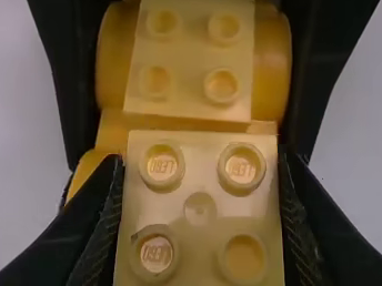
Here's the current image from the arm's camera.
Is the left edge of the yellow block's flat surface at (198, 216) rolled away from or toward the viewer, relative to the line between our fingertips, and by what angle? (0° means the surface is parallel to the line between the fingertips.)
1° away

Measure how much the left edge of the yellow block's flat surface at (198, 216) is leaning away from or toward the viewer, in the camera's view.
0°

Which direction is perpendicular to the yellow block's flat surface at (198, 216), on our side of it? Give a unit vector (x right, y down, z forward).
[-0.02, -0.21, -0.98]

